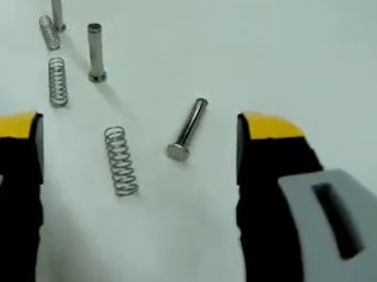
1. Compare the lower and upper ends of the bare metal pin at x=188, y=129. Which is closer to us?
Lower
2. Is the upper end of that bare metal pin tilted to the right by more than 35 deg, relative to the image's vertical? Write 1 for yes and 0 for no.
0
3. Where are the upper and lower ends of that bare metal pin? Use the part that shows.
x=202, y=98 and x=173, y=159
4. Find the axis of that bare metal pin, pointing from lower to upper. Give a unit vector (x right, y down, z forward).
[0.31, -0.72, 0.62]
